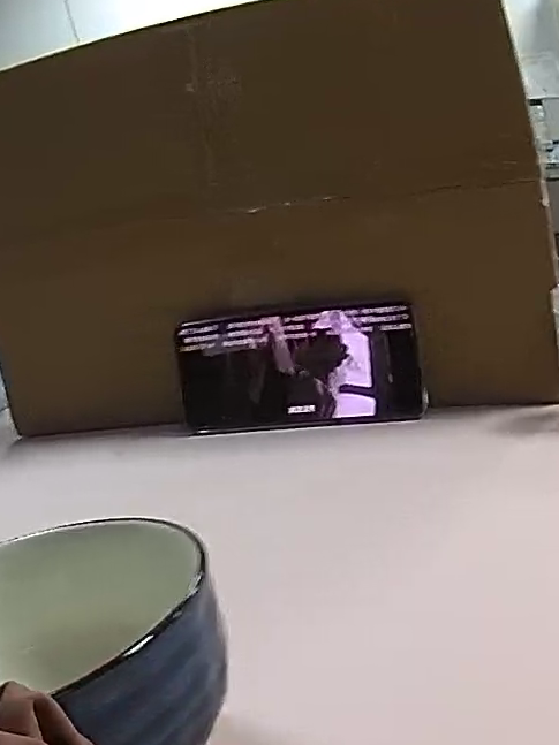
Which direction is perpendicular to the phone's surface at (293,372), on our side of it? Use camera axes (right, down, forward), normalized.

x=-0.20, y=0.00, z=-0.98

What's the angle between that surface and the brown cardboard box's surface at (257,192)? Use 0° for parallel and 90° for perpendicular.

12 deg

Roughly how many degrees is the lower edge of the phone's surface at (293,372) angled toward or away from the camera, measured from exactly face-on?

0 deg

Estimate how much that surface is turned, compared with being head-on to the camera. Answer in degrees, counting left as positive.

10

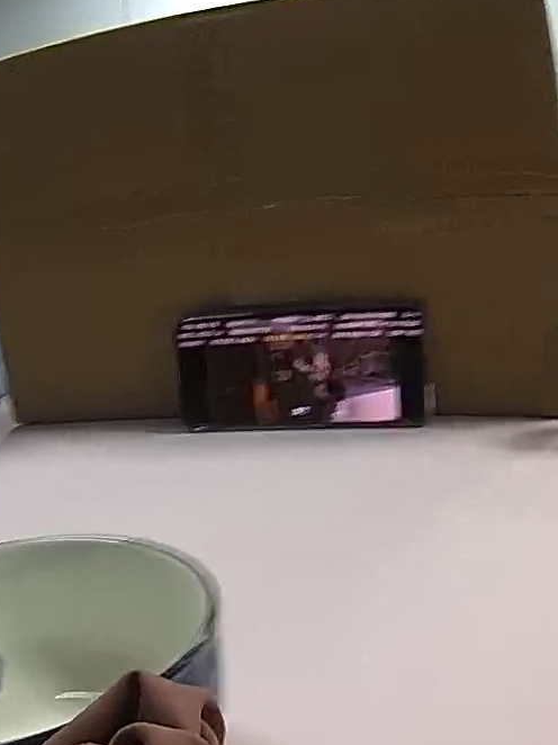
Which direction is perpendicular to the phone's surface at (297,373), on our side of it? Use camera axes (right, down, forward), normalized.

x=-0.23, y=0.01, z=-0.97

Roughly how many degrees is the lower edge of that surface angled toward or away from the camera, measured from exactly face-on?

0 deg

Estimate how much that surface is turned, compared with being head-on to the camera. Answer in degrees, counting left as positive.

12

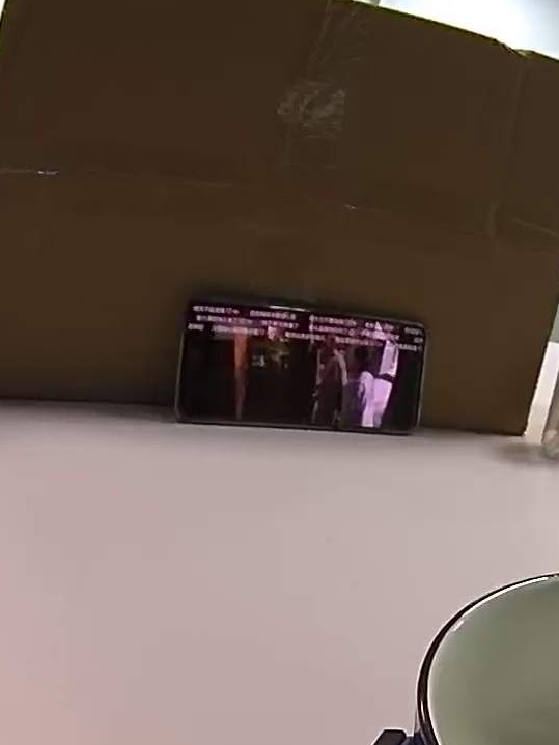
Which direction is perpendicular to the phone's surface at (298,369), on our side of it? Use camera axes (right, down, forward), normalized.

x=0.22, y=0.01, z=-0.97

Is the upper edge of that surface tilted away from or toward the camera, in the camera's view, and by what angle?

0 deg

